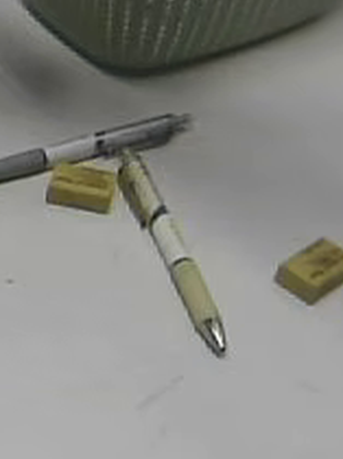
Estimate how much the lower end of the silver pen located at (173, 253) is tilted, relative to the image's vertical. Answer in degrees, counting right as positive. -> 28
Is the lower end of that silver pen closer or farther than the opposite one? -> closer
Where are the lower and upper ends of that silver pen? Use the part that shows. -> (226, 354) and (121, 153)
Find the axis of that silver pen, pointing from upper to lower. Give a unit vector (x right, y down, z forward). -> (0.35, 0.66, -0.67)
